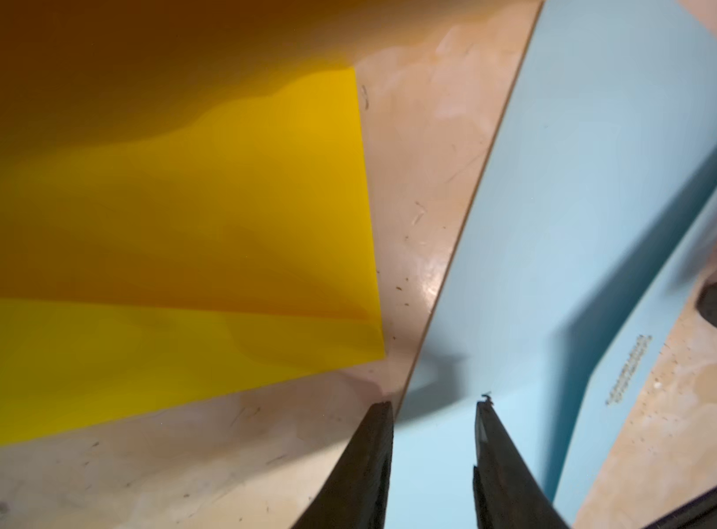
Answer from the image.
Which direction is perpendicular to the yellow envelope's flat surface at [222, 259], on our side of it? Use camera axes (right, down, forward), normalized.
[0.07, 0.32, -0.95]
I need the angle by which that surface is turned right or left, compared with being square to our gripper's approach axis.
16 degrees right
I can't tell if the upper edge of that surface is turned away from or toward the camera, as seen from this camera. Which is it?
toward
